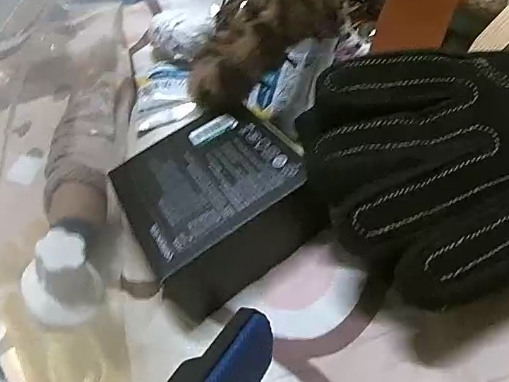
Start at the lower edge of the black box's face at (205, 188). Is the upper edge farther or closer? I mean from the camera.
Farther.
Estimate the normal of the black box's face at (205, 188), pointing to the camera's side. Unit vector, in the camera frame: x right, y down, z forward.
[-0.22, -0.67, -0.71]
